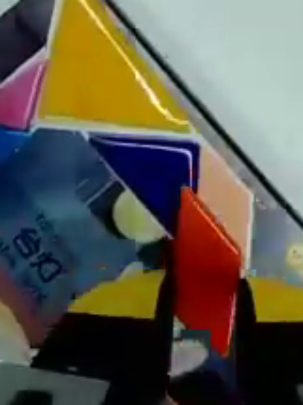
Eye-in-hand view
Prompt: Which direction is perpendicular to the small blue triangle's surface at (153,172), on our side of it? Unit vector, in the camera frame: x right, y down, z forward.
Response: x=-0.04, y=0.04, z=-1.00

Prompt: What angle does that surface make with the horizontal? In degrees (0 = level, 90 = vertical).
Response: 3°

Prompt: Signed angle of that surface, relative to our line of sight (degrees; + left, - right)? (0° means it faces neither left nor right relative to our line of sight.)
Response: 2

